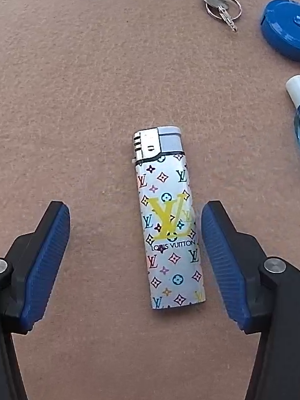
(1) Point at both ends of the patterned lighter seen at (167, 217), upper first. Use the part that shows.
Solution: (157, 127) and (176, 306)
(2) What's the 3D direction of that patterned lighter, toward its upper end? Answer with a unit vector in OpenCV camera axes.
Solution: x=-0.10, y=-0.98, z=0.14
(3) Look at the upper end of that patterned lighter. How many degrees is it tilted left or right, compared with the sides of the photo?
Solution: left by 6°
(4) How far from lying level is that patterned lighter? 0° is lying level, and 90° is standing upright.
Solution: 4°
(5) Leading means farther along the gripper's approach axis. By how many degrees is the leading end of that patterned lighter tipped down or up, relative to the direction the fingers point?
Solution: up by 53°
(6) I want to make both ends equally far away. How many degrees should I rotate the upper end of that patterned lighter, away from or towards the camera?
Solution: turn it towards the camera by 5°
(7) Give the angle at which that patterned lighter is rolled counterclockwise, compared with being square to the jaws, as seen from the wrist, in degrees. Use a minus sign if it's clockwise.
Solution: 6
